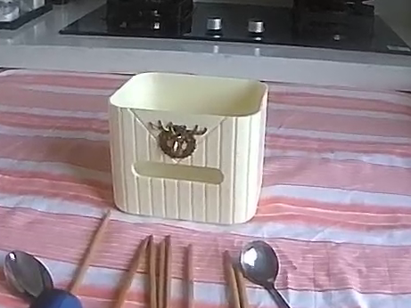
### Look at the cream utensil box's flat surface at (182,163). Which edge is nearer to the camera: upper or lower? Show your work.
Normal (right, down, forward): (-0.19, 0.42, -0.89)
Result: upper

